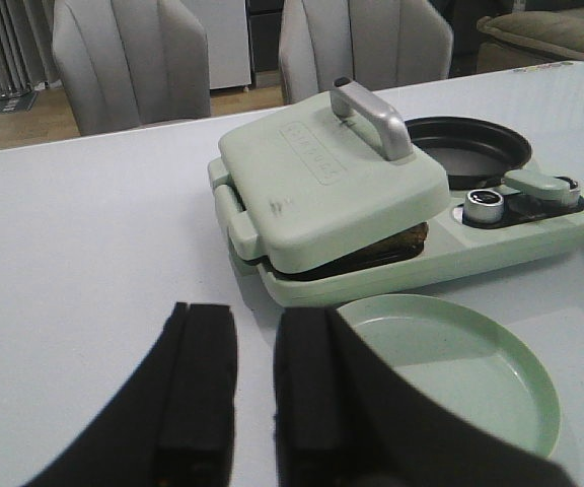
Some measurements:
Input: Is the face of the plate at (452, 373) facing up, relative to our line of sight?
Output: yes
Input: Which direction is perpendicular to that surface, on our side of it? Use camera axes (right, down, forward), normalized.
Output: (-0.05, -0.81, -0.59)
